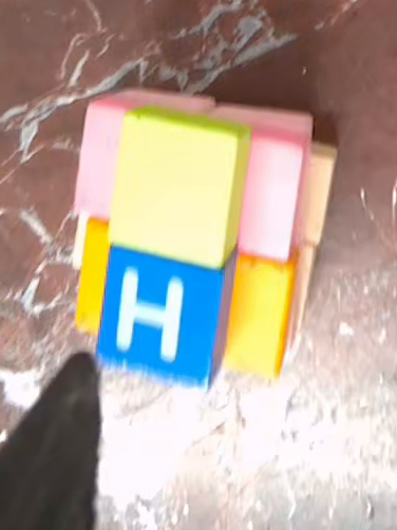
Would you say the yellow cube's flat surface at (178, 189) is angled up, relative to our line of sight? no
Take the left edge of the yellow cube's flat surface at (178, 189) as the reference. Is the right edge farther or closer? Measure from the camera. closer
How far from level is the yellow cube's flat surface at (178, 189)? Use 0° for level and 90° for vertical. 0°
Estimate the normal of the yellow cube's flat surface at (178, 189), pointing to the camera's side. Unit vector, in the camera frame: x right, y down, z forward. x=-0.28, y=0.35, z=-0.89
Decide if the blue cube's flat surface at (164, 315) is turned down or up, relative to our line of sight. down
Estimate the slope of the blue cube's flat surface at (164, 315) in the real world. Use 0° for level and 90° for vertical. 1°
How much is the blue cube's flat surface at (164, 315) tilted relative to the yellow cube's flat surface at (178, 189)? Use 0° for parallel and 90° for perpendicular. 1°
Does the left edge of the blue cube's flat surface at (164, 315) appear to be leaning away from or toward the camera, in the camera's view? away from the camera
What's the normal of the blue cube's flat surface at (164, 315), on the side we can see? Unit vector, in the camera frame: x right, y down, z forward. x=-0.29, y=0.35, z=-0.89
